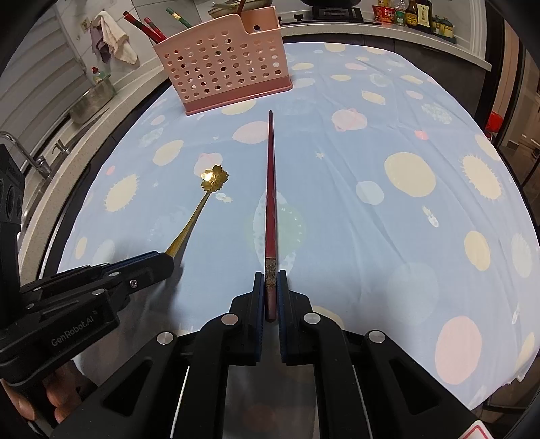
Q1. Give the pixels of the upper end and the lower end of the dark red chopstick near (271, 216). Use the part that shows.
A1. (271, 110) and (271, 322)

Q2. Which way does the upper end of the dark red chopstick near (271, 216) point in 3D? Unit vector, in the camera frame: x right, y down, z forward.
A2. (0.00, -0.82, 0.57)

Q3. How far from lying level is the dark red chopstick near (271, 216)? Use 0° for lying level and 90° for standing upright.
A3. 3°

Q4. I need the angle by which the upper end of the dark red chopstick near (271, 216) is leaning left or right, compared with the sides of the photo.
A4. 0°

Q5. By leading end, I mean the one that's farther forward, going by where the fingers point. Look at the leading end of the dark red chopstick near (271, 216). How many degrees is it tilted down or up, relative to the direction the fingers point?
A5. Up by 42°

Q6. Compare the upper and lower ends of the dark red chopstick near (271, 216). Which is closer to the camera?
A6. The lower end

